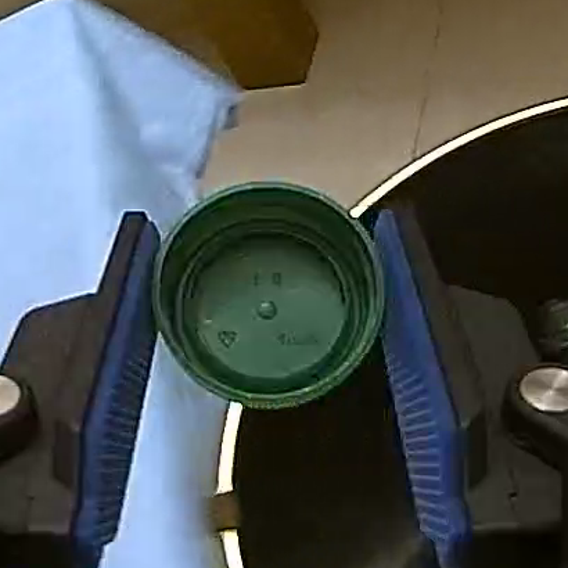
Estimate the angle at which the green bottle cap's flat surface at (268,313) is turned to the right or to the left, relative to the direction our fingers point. 6° left
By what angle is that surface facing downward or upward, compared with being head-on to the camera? 3° up
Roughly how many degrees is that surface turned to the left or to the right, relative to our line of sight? 4° left
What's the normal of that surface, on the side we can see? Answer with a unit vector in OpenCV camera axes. (-0.05, -0.09, -0.99)
